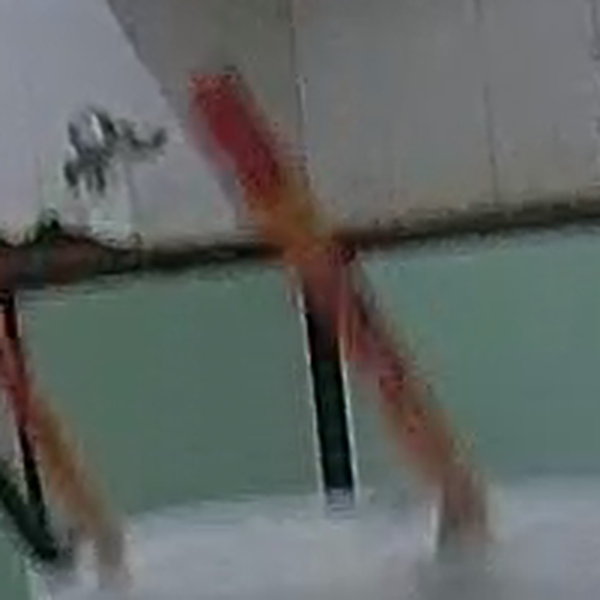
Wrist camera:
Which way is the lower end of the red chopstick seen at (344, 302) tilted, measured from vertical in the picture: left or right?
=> Right
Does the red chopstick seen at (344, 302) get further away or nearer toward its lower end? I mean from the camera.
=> Further away
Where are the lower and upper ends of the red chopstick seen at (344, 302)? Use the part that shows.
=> (486, 534) and (196, 77)
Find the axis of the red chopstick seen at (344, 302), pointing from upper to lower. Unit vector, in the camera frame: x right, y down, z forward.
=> x=0.50, y=0.82, z=0.26
